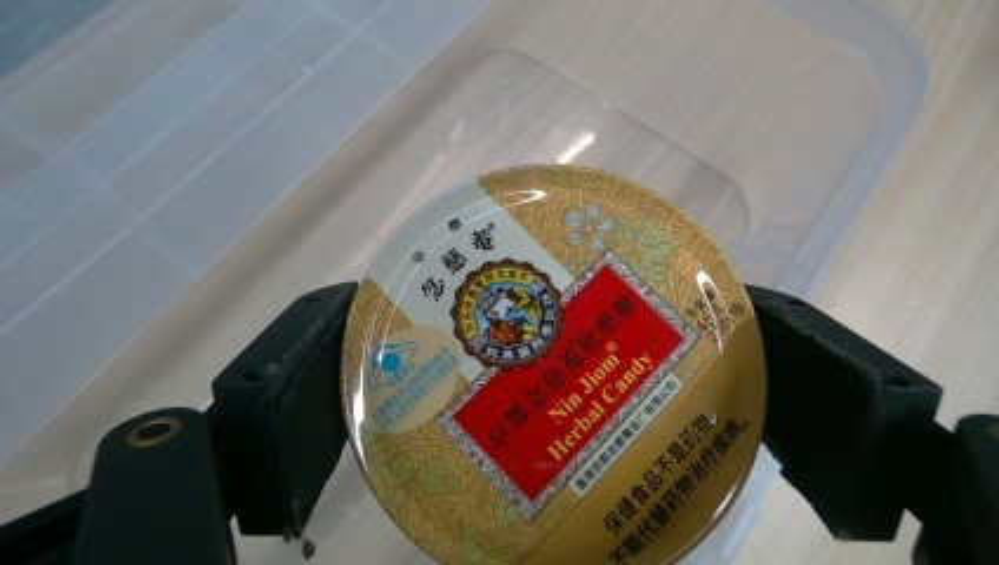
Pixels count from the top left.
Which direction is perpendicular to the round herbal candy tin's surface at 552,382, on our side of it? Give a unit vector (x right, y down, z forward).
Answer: (0.02, -0.17, -0.98)
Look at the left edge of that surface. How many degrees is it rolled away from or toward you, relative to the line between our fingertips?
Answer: toward by 1 degree
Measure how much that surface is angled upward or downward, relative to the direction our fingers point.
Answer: up by 28 degrees
